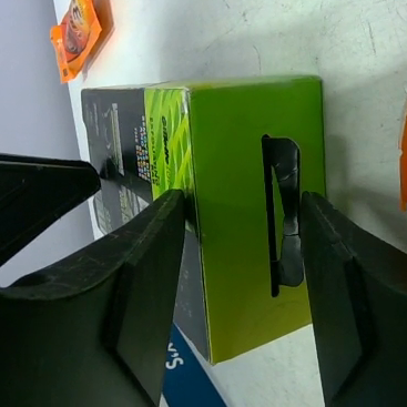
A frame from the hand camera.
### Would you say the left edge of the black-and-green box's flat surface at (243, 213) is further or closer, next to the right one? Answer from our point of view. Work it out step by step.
Normal (right, down, forward): (0.41, 0.22, -0.89)
Result: closer

